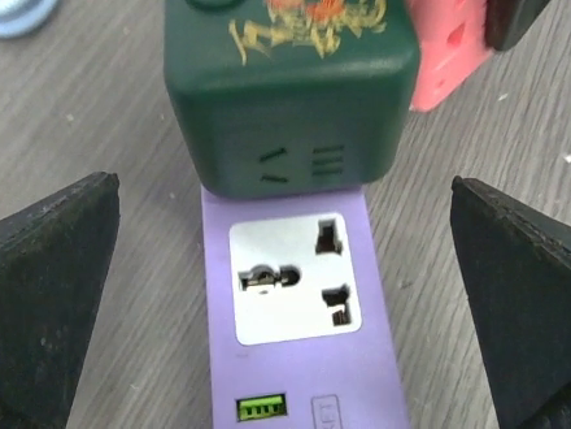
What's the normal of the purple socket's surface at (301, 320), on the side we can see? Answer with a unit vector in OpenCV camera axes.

x=-0.02, y=-0.33, z=-0.95

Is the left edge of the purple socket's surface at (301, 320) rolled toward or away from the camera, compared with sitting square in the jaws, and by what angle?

0 degrees.

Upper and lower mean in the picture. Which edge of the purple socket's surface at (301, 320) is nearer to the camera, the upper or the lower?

Lower.

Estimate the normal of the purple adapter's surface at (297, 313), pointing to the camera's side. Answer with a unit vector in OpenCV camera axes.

x=-0.02, y=-0.33, z=-0.95

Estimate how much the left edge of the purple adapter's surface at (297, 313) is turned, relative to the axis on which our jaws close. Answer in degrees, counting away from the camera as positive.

0

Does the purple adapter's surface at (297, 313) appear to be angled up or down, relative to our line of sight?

Up.

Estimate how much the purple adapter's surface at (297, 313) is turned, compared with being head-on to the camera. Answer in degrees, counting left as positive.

0

